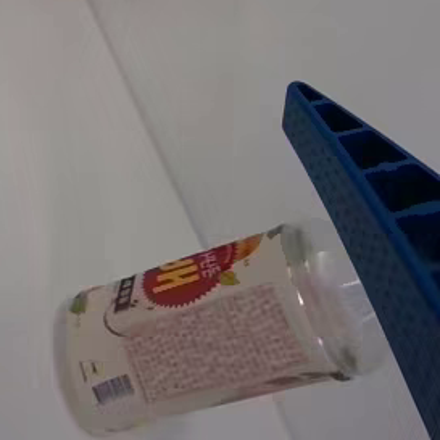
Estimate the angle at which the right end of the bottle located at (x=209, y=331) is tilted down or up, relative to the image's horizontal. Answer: Up by 16°
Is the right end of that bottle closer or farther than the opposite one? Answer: Closer
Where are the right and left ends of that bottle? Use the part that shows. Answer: (x=363, y=288) and (x=58, y=373)
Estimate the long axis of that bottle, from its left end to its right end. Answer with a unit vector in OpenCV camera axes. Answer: x=0.89, y=-0.33, z=-0.32
